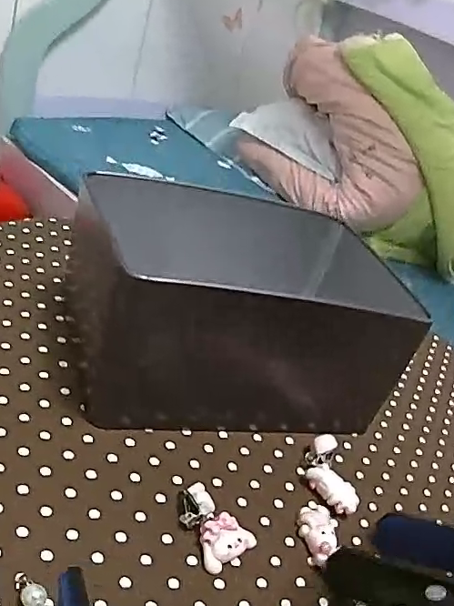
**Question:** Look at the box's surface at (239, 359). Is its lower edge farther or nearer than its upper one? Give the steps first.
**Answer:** Normal (right, down, forward): (0.32, 0.57, -0.75)
Result: Farther.

